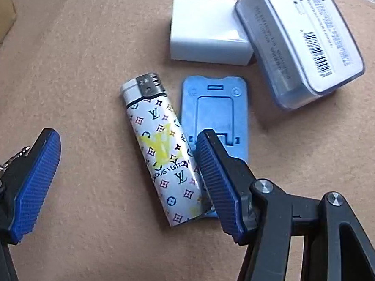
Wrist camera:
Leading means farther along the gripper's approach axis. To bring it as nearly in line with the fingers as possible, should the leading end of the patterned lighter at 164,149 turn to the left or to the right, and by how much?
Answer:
Turn it to the right by 20 degrees
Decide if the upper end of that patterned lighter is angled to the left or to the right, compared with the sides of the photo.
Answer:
To the left
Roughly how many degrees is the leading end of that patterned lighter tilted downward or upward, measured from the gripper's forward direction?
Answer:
Upward by 37 degrees
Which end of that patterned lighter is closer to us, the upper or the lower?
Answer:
The lower end
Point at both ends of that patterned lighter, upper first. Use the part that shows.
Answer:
136,77 and 191,221
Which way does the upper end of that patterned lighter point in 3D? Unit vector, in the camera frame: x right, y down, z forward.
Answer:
x=-0.38, y=-0.88, z=0.28
